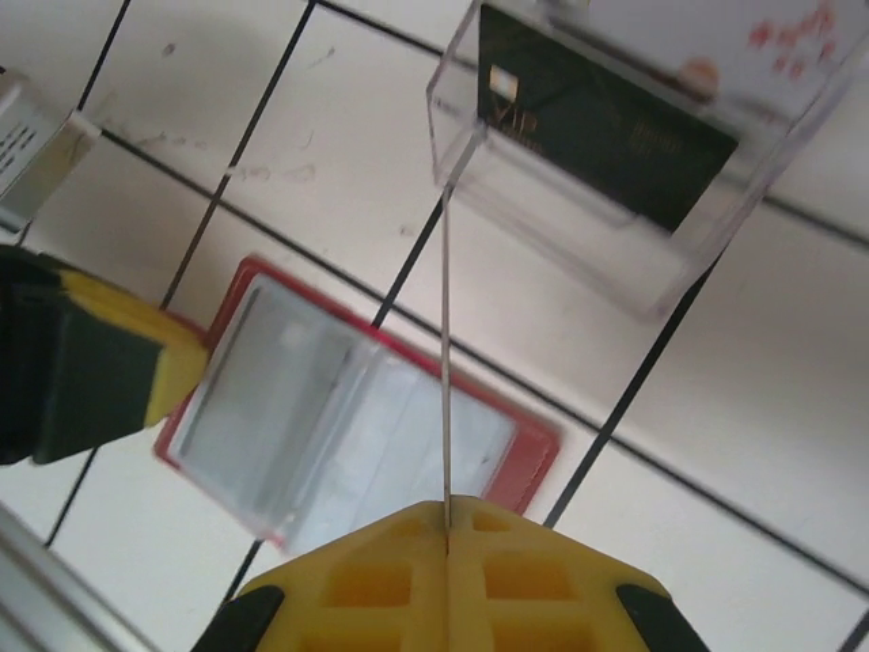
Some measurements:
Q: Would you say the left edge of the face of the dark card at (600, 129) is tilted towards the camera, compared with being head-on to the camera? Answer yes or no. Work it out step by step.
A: Normal (right, down, forward): [-0.61, 0.76, -0.21]
Result: No.
